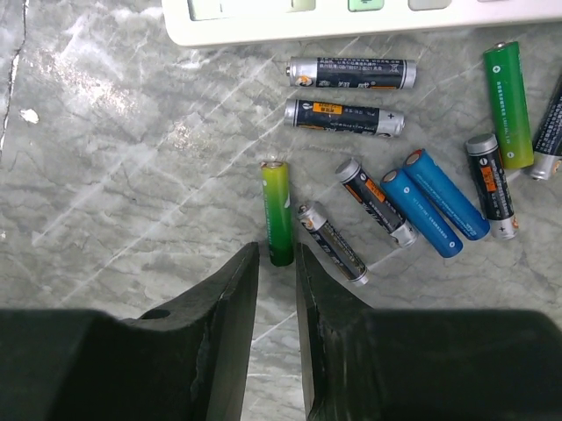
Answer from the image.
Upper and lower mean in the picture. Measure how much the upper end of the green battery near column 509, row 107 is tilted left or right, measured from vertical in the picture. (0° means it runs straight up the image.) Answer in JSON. {"direction": "left", "degrees": 9}
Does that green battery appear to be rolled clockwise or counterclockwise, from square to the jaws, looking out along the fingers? counterclockwise
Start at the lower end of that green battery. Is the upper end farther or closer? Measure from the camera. closer
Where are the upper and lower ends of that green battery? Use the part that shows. column 499, row 43 and column 518, row 168
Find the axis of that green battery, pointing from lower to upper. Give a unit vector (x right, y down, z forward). [-0.35, -0.88, -0.31]
